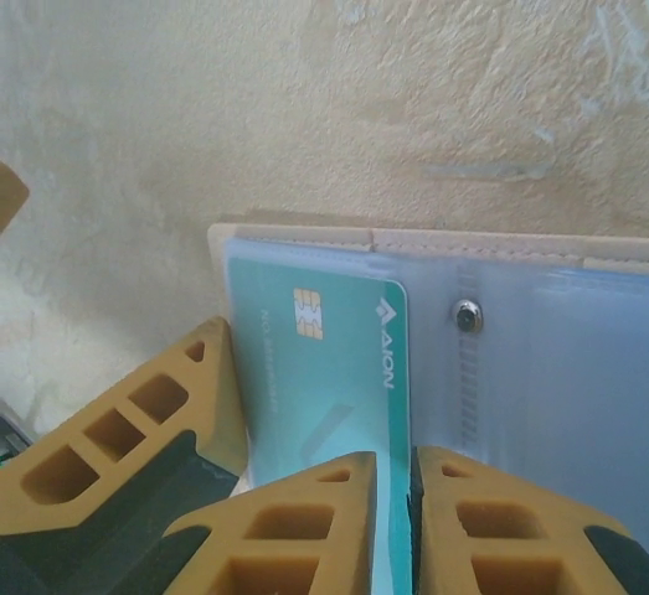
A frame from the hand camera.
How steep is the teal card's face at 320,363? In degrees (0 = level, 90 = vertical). 4 degrees
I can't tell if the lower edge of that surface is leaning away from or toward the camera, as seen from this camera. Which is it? away from the camera
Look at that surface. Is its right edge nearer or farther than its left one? nearer
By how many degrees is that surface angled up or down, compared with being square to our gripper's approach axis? up by 10 degrees
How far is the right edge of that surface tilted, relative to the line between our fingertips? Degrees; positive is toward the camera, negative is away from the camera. 32
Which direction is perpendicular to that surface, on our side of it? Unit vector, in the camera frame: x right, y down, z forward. [-0.66, 0.25, -0.71]
